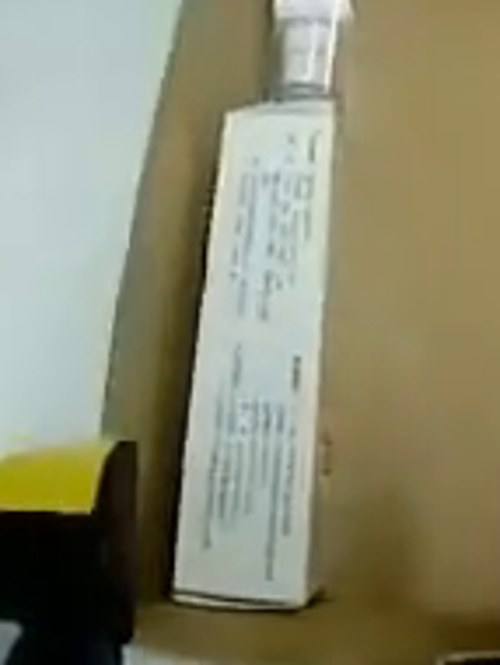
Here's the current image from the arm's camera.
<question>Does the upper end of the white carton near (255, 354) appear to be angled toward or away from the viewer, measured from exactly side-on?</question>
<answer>away</answer>
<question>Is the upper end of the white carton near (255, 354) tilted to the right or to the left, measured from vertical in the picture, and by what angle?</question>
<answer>right by 4°</answer>
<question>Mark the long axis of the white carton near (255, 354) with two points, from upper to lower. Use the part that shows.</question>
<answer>(277, 98) and (237, 607)</answer>
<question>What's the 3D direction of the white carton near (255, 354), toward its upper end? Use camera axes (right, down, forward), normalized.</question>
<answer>x=0.08, y=-0.96, z=0.26</answer>
